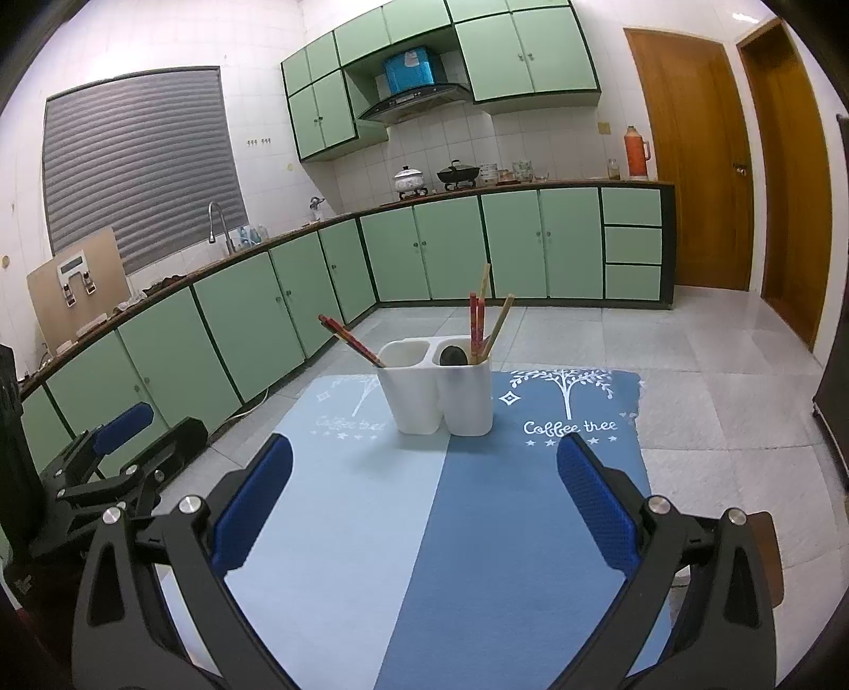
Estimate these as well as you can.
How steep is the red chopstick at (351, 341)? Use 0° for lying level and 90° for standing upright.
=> 59°
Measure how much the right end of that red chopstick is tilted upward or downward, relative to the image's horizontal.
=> down by 39°
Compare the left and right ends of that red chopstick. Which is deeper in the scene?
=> right
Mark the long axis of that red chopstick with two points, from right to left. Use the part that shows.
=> (384, 367) and (319, 315)
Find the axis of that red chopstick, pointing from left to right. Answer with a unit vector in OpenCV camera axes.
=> [0.59, 0.56, 0.58]
